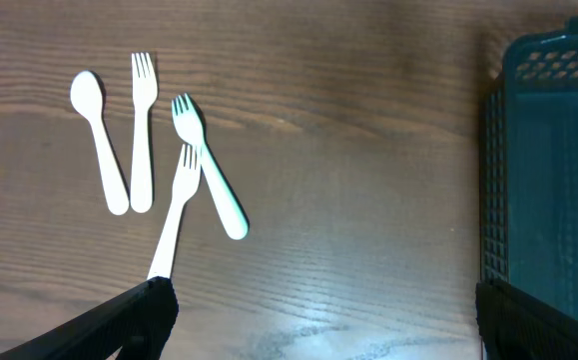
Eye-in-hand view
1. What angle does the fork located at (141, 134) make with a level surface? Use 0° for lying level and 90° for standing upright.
0 deg
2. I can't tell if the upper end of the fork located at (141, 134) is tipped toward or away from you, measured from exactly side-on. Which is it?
away
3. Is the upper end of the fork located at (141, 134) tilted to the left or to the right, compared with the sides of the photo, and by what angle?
1 deg right
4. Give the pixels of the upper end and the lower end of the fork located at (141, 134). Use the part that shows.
(143, 52) and (140, 212)
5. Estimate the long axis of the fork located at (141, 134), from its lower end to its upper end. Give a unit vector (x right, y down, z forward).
x=-0.01, y=-1.00, z=0.07
